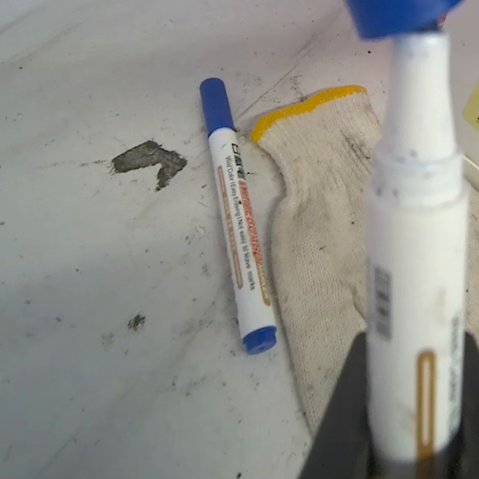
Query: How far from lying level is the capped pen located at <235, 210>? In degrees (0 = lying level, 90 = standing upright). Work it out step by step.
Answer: Ends: lower <261, 352>; upper <211, 78>
Axis, upper to lower (right, down, forward): x=0.21, y=0.88, z=-0.44
Up: x=0.04, y=-0.44, z=-0.90
Result: 1 degree.
